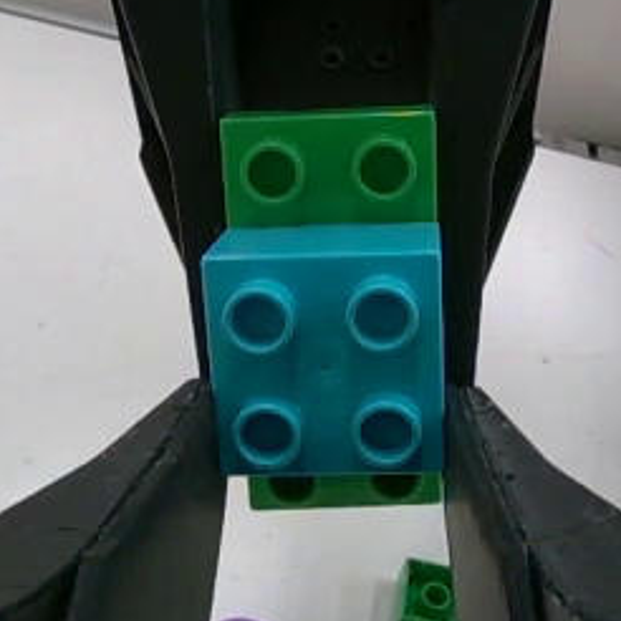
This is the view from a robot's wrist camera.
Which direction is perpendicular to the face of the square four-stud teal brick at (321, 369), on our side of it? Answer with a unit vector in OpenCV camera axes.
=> (-0.12, 0.22, -0.97)
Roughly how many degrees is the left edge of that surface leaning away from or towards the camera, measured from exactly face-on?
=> 7° away
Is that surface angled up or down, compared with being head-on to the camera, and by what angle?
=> 16° down
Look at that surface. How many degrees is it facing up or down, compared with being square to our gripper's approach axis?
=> 39° up
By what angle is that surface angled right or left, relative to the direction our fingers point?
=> 5° left
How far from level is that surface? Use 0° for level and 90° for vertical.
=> 58°
